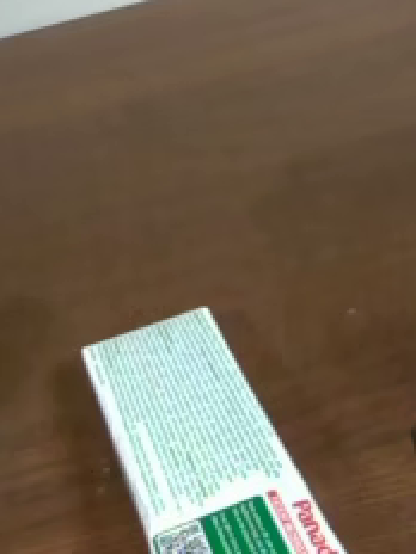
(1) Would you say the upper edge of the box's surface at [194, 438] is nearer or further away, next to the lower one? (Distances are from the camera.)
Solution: Further away
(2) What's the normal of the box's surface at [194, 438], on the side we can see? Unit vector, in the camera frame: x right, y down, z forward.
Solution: [-0.13, -0.76, -0.64]
